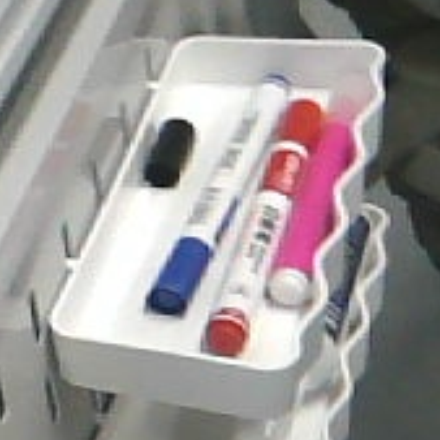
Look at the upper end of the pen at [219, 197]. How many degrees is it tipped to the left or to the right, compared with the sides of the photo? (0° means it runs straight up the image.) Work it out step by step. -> Ends: upper [280, 75]; lower [161, 313]
Result: 27 degrees right
